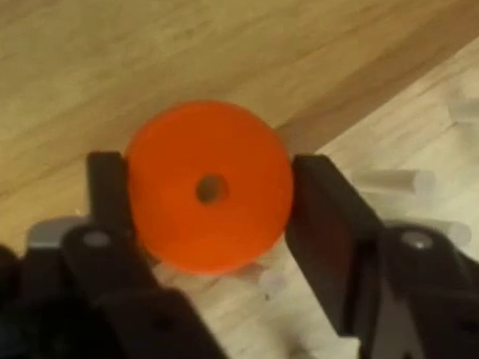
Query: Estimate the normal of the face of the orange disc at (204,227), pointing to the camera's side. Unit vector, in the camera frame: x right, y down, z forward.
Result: [0.19, 0.11, -0.98]
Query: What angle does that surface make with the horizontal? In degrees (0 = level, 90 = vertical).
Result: 12 deg
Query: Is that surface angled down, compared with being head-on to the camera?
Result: yes
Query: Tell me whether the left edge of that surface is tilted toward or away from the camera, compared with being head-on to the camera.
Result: toward
